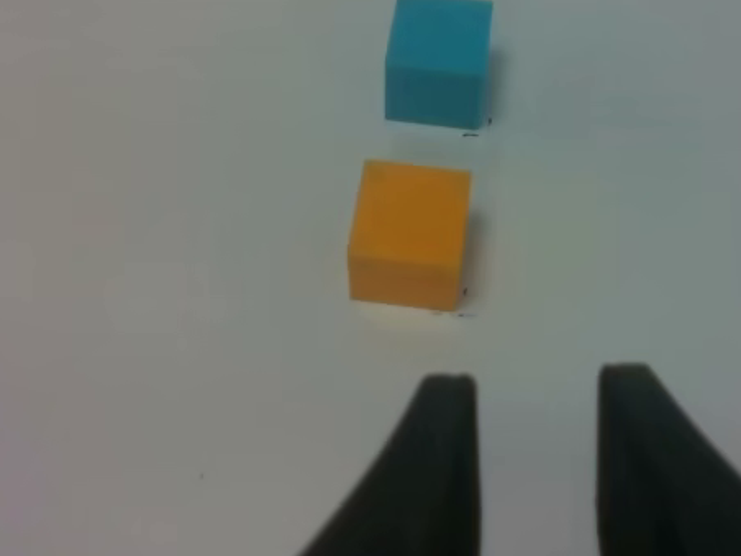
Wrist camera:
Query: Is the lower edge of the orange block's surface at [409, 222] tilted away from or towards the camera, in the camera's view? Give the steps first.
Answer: Normal (right, down, forward): (-0.04, -0.44, -0.90)
Result: Towards the camera.
